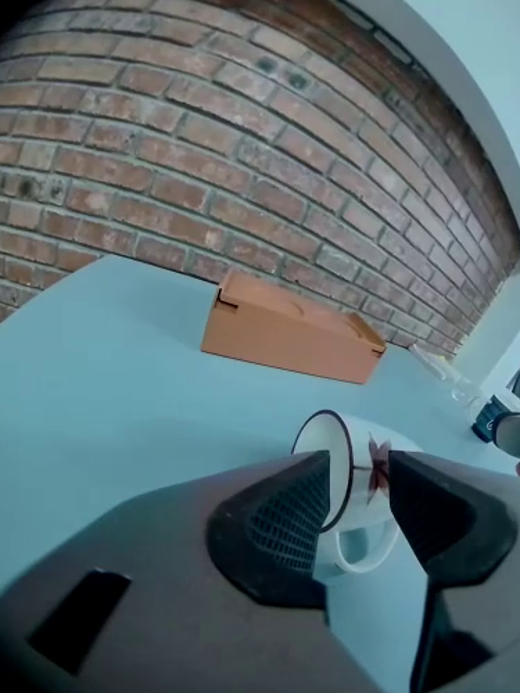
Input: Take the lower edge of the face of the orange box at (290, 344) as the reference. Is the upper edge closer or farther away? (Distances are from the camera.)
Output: closer
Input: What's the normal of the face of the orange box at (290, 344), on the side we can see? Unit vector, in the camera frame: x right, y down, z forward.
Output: (0.03, 0.52, -0.86)
